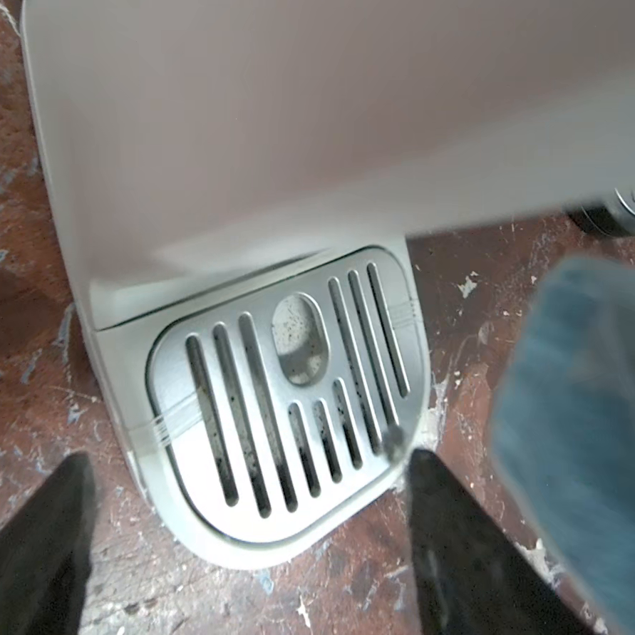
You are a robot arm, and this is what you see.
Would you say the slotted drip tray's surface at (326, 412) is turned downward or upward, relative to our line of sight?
down
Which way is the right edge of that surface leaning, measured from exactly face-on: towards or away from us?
away
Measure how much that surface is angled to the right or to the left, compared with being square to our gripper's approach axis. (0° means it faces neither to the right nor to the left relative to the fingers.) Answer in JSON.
{"direction": "right", "degrees": 28}
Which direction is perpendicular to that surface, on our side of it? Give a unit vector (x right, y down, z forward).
[0.53, 0.10, -0.84]
